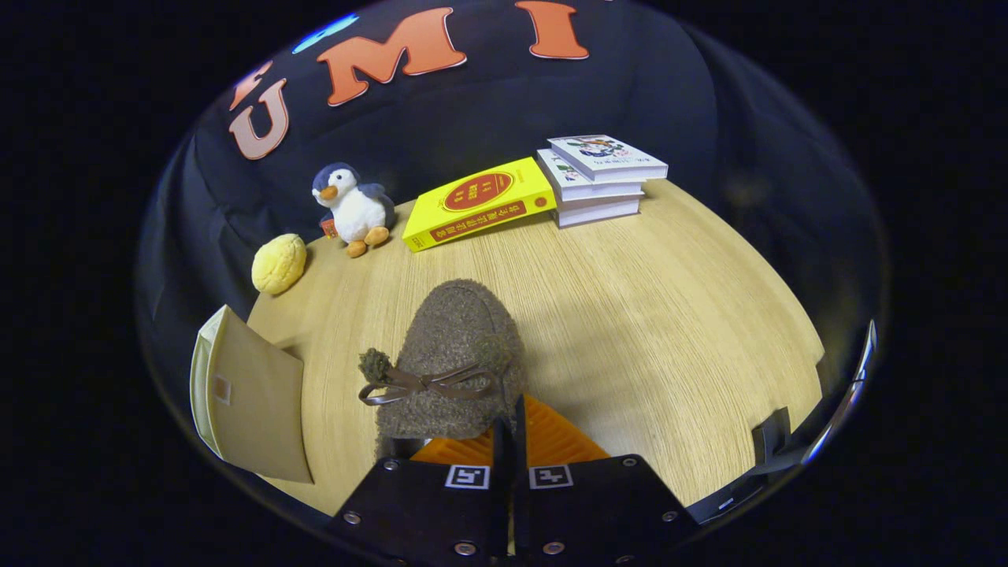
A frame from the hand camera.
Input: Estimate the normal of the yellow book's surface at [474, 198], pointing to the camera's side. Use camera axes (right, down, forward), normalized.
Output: [-0.32, -0.58, -0.75]
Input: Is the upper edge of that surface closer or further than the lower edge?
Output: further
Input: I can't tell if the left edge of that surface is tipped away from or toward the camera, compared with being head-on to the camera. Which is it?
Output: away from the camera
